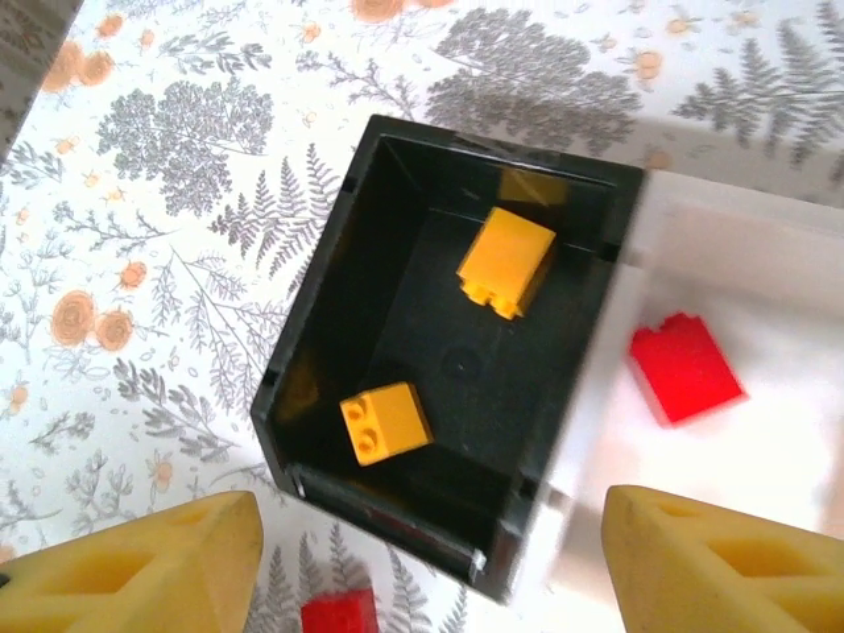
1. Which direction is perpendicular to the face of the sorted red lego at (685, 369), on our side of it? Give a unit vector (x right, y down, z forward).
x=-0.31, y=-0.19, z=-0.93
